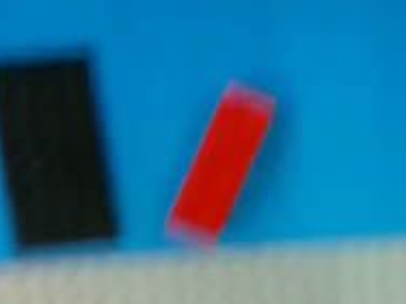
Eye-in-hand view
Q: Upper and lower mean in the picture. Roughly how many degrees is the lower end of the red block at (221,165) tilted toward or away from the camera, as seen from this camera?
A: Away from the camera by 8°
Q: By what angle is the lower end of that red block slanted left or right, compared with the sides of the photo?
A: Left by 25°
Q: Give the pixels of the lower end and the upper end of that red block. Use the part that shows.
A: (185,241) and (255,89)
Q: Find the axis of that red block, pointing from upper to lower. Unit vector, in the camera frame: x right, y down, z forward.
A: x=-0.40, y=0.90, z=0.13
